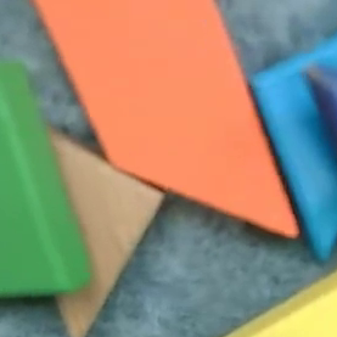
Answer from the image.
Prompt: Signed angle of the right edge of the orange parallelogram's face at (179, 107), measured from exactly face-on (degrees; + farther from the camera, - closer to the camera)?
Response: -1

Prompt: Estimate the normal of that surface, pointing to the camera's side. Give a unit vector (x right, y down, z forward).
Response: x=-0.04, y=0.17, z=-0.98

